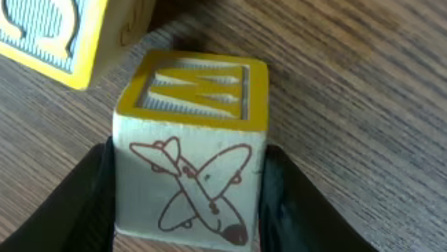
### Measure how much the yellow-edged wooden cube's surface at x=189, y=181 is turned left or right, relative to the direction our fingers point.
Left by 7°

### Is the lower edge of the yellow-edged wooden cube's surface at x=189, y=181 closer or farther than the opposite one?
Farther

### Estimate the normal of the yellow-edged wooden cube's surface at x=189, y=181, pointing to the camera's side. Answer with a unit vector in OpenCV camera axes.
[-0.06, 0.46, -0.88]

